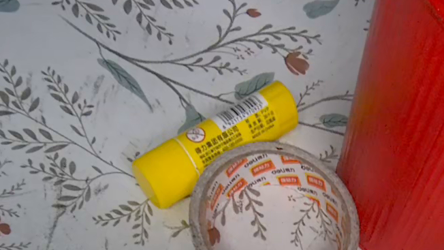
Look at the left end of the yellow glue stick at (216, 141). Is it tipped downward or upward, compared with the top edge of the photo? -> Down
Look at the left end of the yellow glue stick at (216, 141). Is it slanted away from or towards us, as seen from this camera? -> Towards
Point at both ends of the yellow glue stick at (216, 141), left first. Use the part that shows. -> (141, 187) and (292, 94)
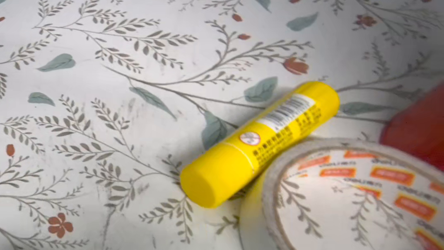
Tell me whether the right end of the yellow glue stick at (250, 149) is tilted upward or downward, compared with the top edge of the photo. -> Up
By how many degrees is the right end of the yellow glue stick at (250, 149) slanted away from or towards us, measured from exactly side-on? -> Away by 43 degrees
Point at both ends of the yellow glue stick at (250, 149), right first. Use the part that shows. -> (329, 86) and (188, 198)
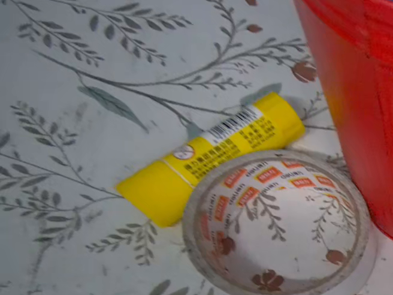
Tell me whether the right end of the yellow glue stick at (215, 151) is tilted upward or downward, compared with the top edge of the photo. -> Up
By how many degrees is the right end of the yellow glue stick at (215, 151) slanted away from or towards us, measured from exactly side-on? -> Away by 10 degrees
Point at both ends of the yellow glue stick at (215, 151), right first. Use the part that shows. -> (291, 106) and (129, 202)
